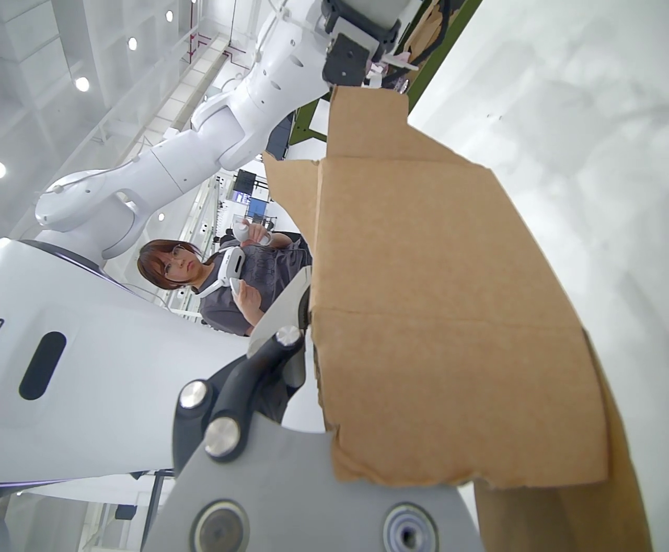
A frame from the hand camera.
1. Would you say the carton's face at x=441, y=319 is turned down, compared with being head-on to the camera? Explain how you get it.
Normal (right, down, forward): x=0.07, y=-0.56, z=-0.83
Result: no
